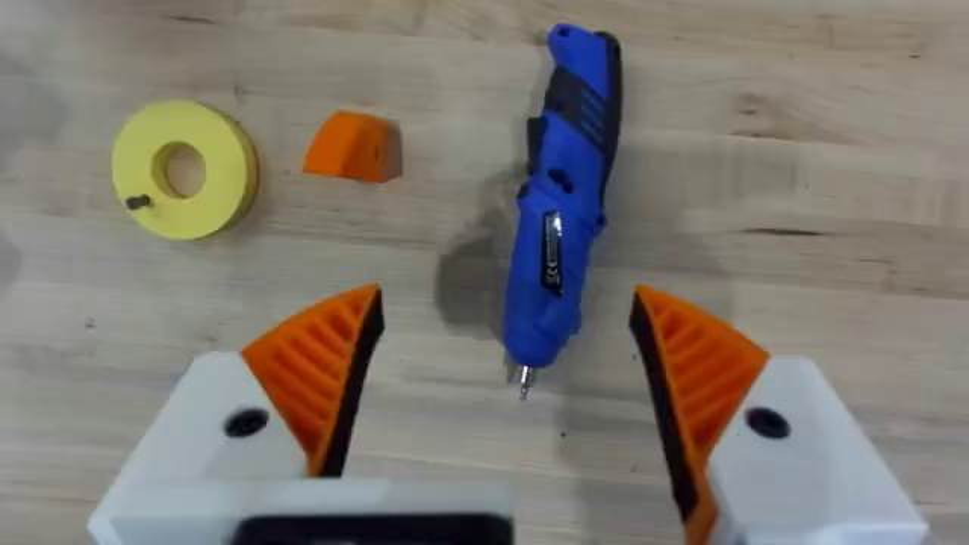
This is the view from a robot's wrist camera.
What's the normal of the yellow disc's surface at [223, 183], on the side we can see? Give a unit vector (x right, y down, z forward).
x=-0.06, y=0.14, z=-0.99
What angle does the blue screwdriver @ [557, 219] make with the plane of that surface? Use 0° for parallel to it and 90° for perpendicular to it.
4°
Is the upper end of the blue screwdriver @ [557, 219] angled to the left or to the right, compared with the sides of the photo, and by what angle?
11° to the right
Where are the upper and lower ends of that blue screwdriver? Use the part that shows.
[596, 28] and [521, 398]
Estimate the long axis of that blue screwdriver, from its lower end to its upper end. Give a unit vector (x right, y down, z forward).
x=0.19, y=-0.98, z=-0.08
